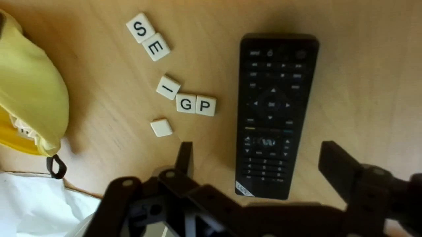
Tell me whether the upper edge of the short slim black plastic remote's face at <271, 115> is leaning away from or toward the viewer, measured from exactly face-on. Toward
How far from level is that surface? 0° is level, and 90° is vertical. 2 degrees
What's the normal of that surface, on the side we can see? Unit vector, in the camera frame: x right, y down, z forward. x=-0.22, y=0.51, z=-0.83
